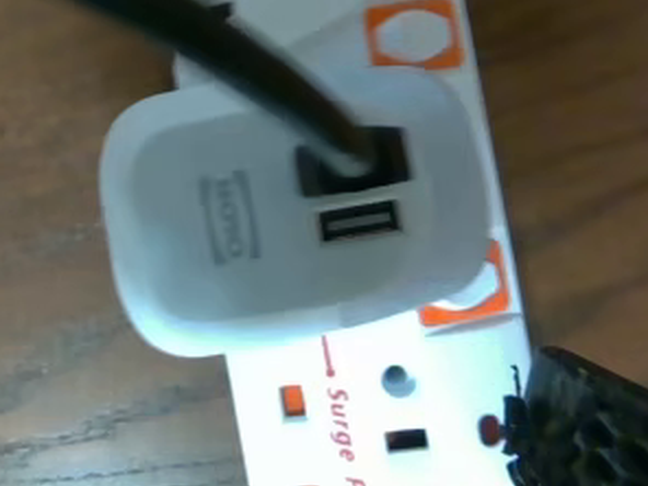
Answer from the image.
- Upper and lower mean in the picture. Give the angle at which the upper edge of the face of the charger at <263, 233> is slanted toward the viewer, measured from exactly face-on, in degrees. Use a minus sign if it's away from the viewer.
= 3
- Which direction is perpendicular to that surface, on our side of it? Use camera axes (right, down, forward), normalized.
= x=0.07, y=0.07, z=-0.99
